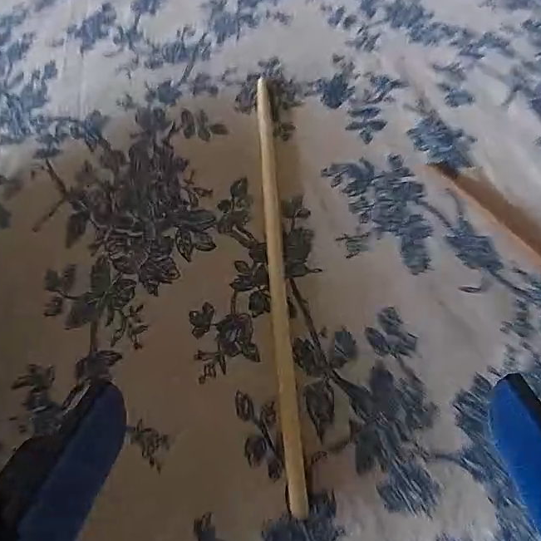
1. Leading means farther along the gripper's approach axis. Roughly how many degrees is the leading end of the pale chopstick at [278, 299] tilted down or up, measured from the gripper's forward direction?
Up by 43 degrees
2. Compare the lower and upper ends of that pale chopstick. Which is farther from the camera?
Upper
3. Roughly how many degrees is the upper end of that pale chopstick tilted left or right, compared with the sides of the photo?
Left by 5 degrees
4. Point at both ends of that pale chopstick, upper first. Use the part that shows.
[262, 78] and [299, 520]
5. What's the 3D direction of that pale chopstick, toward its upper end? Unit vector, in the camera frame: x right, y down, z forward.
[-0.07, -0.87, 0.49]
